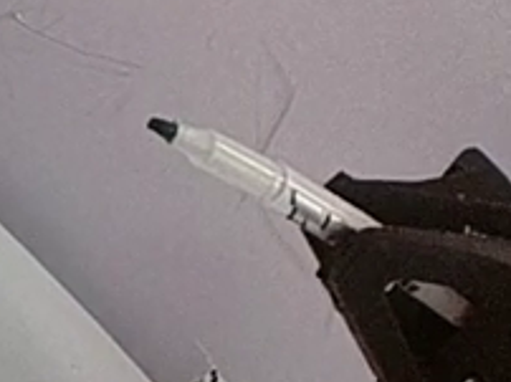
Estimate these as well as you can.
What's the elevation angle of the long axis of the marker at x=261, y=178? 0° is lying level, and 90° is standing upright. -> 15 degrees.
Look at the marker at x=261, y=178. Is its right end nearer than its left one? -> No.
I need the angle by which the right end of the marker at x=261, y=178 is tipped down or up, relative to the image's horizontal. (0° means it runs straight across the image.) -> Down by 28 degrees.
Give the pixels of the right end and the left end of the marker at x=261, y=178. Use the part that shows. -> x=371, y=241 and x=149, y=121
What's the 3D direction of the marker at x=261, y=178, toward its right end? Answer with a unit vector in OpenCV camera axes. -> [0.72, 0.35, 0.60]
